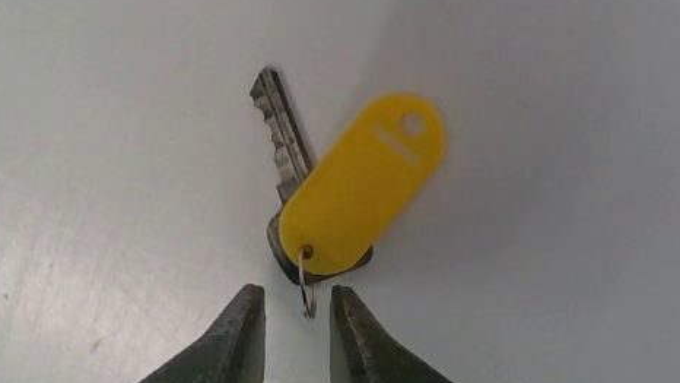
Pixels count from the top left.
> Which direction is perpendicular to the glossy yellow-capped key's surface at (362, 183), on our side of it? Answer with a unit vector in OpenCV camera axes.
x=0.02, y=0.05, z=-1.00
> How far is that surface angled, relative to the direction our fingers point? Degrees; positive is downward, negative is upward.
-45
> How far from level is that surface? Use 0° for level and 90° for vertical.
5°
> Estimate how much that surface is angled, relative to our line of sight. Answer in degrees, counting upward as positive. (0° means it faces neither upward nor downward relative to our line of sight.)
-2
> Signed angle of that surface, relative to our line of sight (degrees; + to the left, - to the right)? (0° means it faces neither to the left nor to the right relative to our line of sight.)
-3
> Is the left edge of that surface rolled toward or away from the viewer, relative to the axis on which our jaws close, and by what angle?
away from the viewer by 2°
